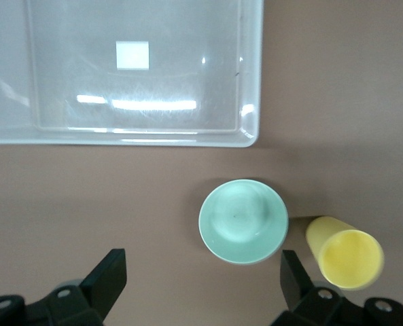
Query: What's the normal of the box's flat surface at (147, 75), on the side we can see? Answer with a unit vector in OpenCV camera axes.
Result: x=-0.06, y=0.14, z=-0.99
